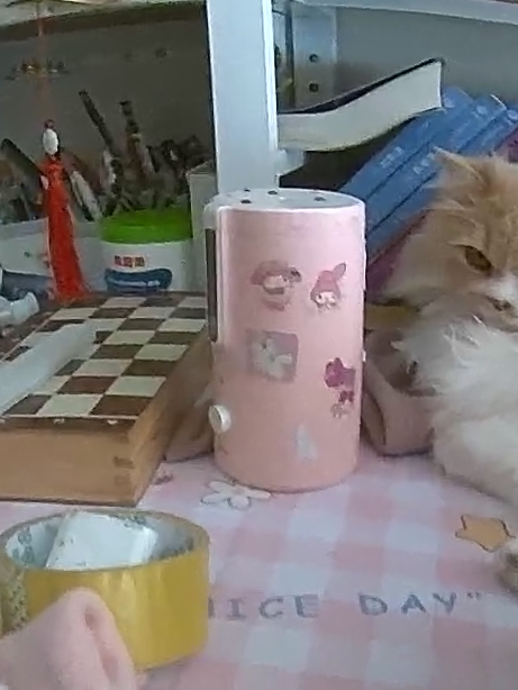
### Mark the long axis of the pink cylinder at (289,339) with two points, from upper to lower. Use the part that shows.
(291,188) and (285,492)

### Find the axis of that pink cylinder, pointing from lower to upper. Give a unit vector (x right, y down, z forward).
[0.01, -0.95, -0.30]

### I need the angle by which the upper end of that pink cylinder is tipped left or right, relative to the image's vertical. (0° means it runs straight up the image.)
1 degree right

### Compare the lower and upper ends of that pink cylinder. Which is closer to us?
upper

